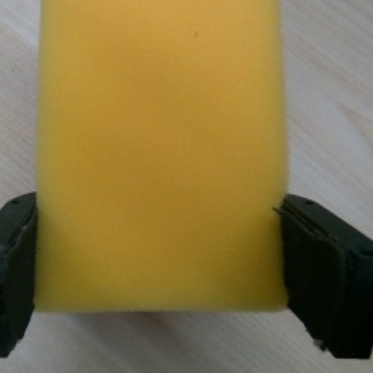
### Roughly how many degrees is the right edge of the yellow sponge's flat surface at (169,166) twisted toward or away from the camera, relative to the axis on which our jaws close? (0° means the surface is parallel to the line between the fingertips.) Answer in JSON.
{"direction": "toward", "degrees": 1}

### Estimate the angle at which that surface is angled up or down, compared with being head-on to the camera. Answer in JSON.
{"direction": "up", "degrees": 9}

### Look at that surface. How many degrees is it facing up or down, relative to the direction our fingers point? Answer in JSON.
{"direction": "up", "degrees": 22}

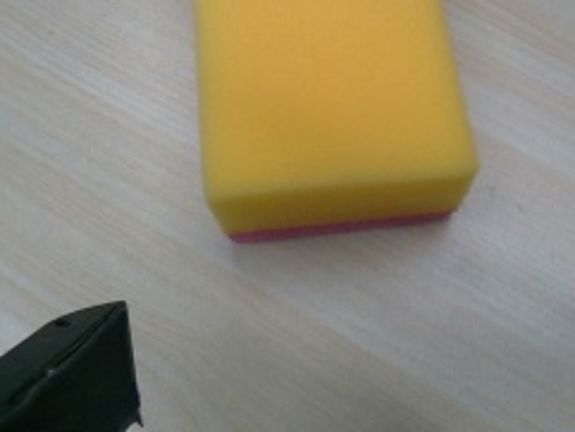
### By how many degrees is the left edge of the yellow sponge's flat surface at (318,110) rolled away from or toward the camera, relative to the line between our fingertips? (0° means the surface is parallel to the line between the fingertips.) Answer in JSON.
{"direction": "toward", "degrees": 1}

